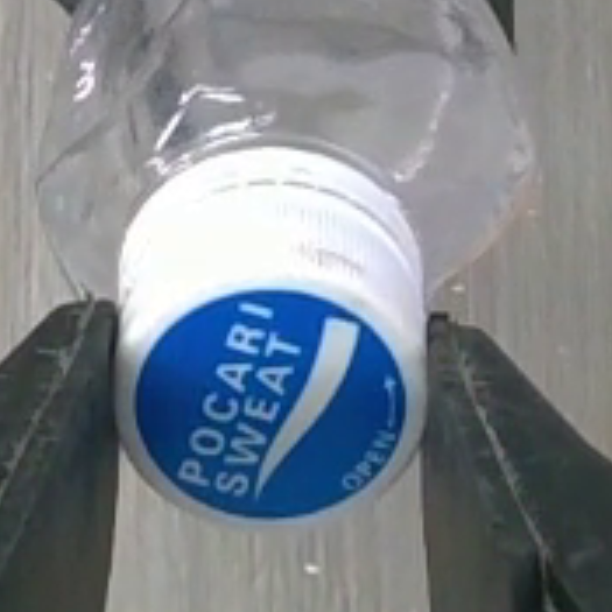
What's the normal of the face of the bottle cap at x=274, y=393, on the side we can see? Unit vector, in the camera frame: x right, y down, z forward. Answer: [0.05, 0.48, -0.87]
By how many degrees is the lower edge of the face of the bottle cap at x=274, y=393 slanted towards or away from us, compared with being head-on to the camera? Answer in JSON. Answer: {"direction": "away", "degrees": 32}
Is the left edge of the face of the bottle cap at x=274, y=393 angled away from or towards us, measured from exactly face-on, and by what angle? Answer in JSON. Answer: {"direction": "towards", "degrees": 2}
